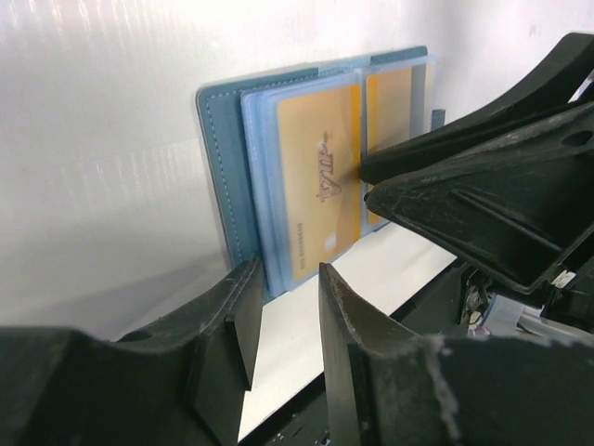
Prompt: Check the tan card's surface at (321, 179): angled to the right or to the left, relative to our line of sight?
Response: right

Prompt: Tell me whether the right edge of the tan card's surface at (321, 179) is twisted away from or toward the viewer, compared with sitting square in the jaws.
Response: away

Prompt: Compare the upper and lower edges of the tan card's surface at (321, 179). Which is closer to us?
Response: upper

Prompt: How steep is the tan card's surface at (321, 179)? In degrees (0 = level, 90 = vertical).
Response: 1°

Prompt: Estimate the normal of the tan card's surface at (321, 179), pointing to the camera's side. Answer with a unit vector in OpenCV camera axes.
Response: x=0.68, y=0.26, z=-0.68

